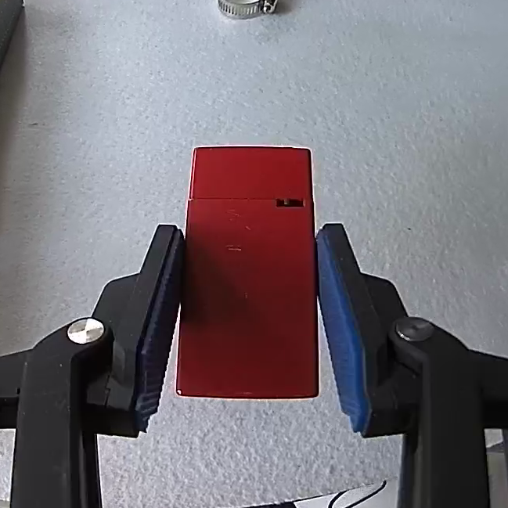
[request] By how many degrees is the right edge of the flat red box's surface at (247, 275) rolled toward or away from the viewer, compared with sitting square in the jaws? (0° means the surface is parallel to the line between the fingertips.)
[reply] 1° toward the viewer
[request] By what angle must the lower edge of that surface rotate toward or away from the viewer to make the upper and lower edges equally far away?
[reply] turn it 13° away from the viewer
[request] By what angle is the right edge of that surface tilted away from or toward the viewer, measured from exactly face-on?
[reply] 0°
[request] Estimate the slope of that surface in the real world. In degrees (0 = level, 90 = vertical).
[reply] 11°
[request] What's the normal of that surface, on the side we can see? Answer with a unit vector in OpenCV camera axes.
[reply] x=0.01, y=-0.27, z=-0.96
